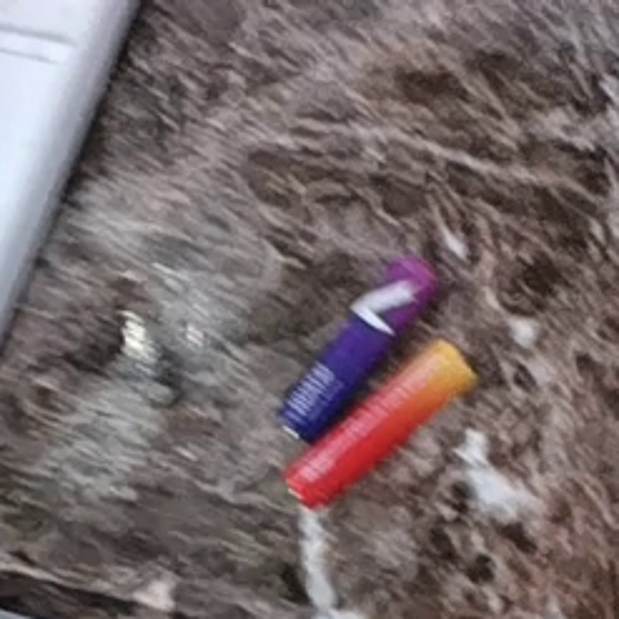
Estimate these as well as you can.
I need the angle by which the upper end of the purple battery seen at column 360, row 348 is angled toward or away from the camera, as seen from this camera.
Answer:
toward the camera by 1°
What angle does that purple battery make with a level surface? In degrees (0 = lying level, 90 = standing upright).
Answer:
2°
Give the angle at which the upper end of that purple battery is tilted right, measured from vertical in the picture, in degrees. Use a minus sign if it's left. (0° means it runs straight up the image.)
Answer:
38
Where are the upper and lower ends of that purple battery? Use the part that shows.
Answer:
column 425, row 262 and column 292, row 432
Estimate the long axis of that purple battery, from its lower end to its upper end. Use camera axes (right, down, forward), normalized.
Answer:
x=0.62, y=-0.78, z=-0.02
